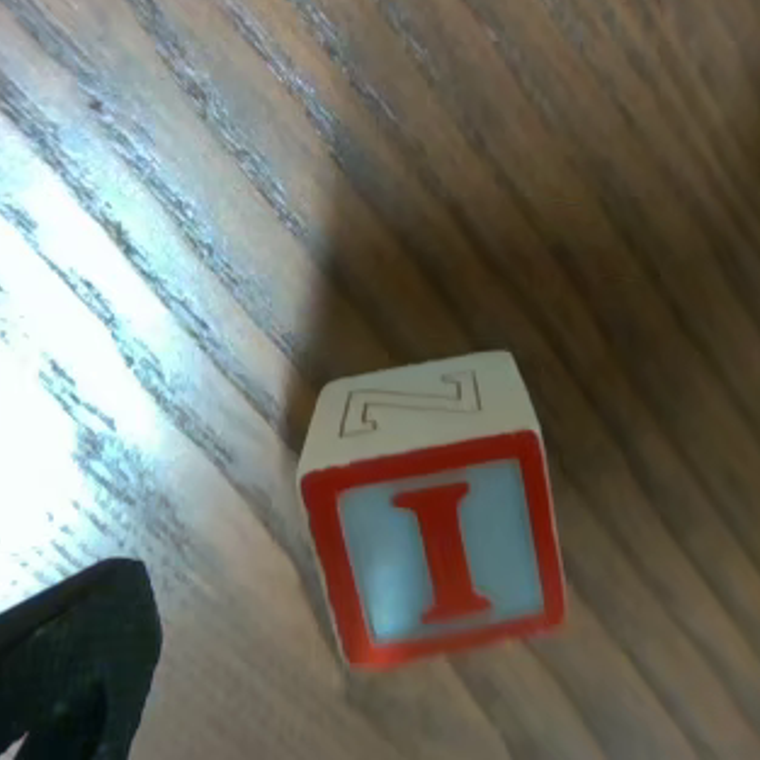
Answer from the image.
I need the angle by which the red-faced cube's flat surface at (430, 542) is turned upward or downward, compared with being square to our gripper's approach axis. Upward by 11°
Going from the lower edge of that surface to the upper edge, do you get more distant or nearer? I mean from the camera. Nearer
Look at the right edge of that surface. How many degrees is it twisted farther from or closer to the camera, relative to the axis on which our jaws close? Farther from the camera by 7°
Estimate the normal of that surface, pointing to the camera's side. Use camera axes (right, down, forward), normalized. (-0.03, 0.32, -0.95)
